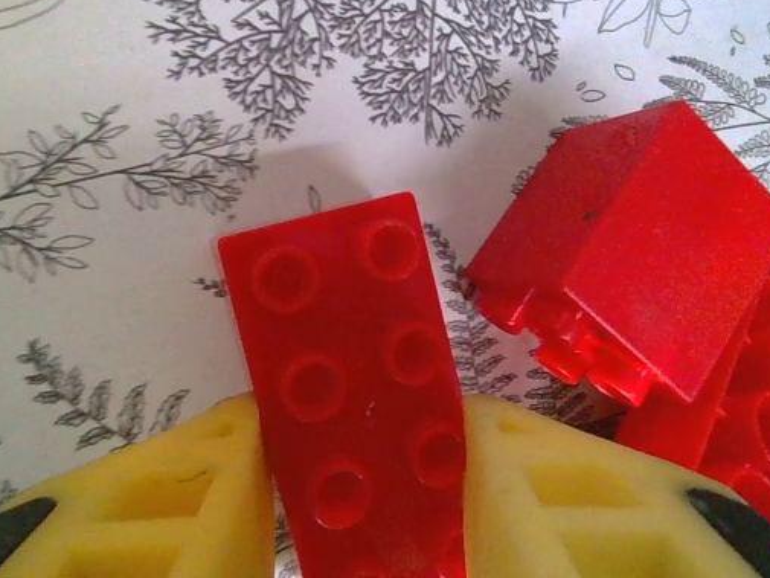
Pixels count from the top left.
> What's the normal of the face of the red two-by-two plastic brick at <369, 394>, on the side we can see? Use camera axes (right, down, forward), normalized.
(0.18, 0.11, -0.98)
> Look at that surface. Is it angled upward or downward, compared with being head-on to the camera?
downward
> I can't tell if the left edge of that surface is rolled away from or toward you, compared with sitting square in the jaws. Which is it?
toward me
